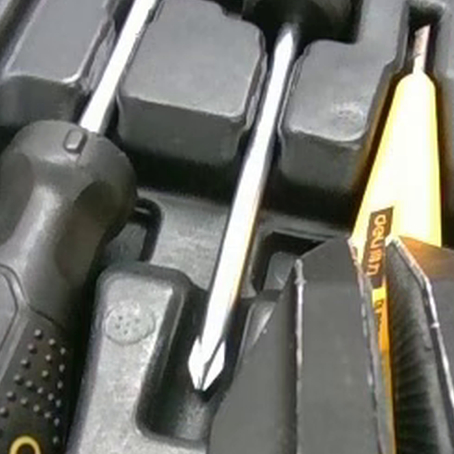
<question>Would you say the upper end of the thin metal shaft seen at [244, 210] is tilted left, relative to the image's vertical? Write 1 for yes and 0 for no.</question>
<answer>0</answer>
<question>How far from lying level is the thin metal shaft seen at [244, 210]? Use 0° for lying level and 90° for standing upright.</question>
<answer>3 degrees</answer>
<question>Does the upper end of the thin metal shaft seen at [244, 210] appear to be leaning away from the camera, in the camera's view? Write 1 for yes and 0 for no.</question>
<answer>1</answer>
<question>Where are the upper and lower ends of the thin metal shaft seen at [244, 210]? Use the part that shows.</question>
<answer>[291, 24] and [199, 390]</answer>
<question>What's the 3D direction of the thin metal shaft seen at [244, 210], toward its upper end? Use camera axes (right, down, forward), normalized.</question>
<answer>(0.22, -0.84, 0.49)</answer>
